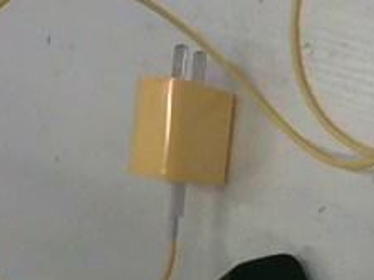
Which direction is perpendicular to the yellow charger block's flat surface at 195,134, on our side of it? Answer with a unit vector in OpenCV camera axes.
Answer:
(0.62, 0.13, -0.77)
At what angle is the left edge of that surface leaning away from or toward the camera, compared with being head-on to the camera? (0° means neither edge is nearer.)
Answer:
40° toward the camera
